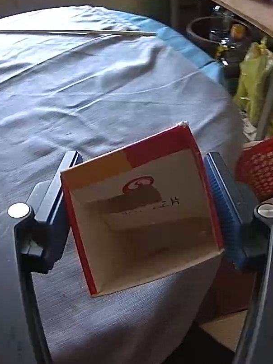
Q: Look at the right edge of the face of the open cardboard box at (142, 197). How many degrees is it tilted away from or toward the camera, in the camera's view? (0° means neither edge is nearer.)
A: 1° away
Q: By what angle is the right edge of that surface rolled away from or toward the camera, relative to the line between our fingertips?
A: 0°
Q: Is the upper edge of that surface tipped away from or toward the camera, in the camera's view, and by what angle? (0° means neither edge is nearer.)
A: 28° toward
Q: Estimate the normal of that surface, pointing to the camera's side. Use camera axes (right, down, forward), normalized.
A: [0.00, 0.42, -0.91]
